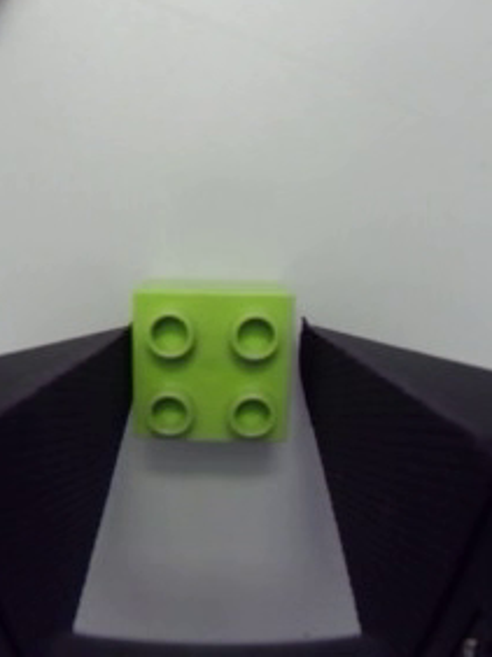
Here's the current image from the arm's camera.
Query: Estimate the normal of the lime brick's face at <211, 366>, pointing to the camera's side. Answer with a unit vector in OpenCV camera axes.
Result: (0.04, 0.21, -0.98)
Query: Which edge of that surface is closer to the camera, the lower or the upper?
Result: upper
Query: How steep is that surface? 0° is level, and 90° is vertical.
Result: 1 degree
